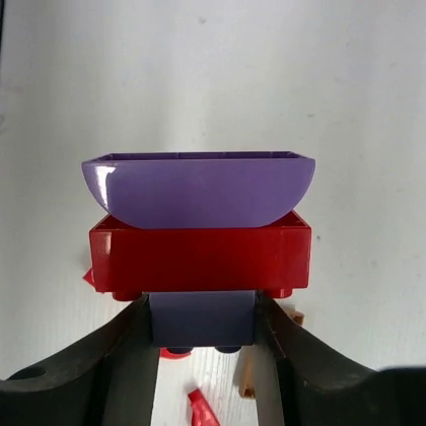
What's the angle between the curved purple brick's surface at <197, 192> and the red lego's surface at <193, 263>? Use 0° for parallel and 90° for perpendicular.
3°
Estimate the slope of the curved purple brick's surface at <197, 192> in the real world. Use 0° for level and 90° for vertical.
20°
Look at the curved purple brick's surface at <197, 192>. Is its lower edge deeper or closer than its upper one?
deeper
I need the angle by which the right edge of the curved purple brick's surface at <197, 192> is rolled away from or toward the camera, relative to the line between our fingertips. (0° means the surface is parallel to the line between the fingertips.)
away from the camera by 2°
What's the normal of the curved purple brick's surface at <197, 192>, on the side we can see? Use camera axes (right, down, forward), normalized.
x=0.02, y=0.31, z=-0.95
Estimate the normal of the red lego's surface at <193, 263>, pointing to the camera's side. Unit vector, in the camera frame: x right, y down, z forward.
x=0.02, y=0.26, z=-0.96
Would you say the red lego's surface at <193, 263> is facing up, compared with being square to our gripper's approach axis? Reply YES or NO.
YES
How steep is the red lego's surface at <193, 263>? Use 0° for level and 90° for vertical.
18°
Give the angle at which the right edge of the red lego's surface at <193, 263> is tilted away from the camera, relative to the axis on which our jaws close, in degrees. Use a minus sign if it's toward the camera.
2
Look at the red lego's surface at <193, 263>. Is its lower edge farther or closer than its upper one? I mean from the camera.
farther
